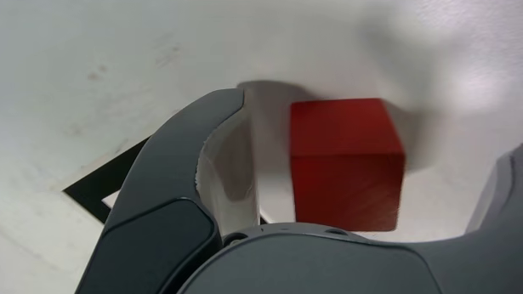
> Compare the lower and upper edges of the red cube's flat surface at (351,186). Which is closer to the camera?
Upper
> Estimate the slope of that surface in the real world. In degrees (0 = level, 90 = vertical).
5°
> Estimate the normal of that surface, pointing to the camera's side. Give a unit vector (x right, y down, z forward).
(-0.06, 0.52, -0.85)
